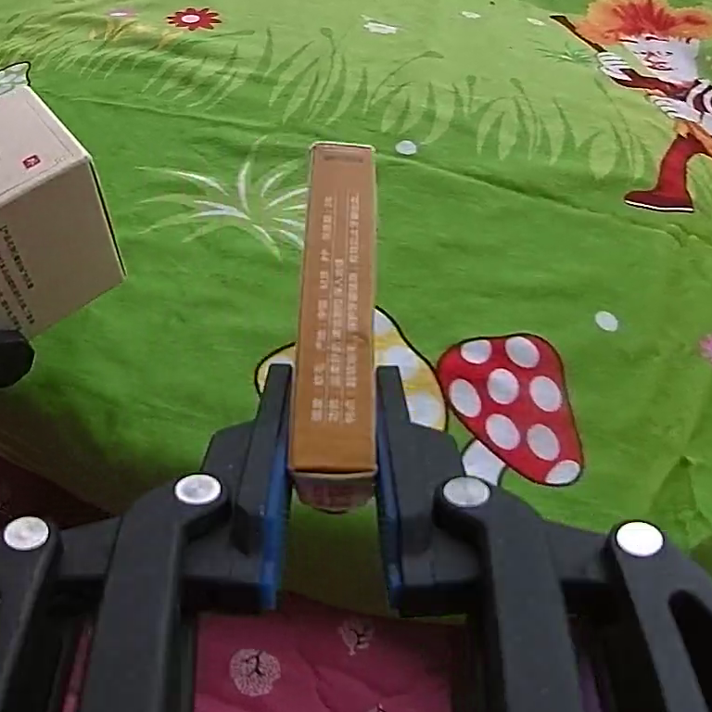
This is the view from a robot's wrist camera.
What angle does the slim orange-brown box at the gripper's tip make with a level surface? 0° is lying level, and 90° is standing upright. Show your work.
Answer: Ends: lower column 326, row 511; upper column 345, row 142
Axis, upper to lower (right, down, forward): [-0.03, 0.90, -0.43]
Up: [0.06, -0.50, -0.87]
Result: 4 degrees
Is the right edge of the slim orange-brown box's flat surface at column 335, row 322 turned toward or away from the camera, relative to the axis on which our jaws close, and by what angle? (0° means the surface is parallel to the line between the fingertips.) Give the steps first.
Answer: Normal (right, down, forward): [0.06, -0.43, -0.90]
Line between the fingertips: [1.00, 0.00, 0.04]
Result: away by 2 degrees
